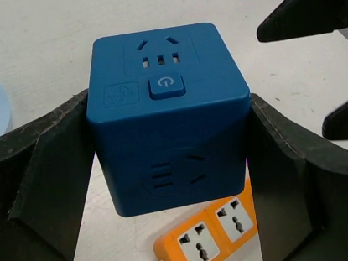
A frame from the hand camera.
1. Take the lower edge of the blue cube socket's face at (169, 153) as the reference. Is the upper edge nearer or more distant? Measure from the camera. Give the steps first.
Normal (right, down, forward): x=0.14, y=0.68, z=-0.72
Result: Nearer
